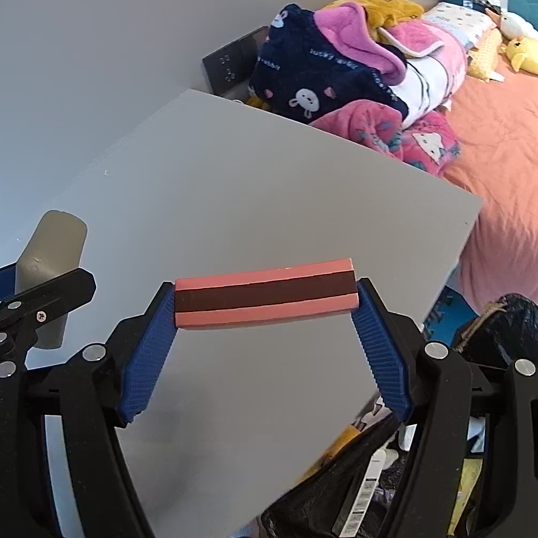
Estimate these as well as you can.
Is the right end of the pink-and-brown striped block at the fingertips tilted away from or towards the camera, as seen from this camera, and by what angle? 6° towards.
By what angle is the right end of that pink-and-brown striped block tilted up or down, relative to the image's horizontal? 8° up.
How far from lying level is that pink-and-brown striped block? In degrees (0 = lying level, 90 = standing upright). 3°.
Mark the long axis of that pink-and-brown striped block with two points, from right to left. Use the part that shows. (356, 282) and (174, 307)
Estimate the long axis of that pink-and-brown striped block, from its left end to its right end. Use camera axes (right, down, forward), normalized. x=0.99, y=-0.14, z=-0.08
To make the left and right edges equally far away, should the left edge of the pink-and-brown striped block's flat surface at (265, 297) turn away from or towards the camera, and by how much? Turn it 8° towards the camera.
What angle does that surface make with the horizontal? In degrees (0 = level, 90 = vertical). 13°.
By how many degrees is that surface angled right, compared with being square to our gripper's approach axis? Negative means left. -10
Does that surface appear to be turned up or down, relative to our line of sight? Up.
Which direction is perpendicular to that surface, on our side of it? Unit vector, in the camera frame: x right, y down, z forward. x=-0.12, y=-0.29, z=-0.95
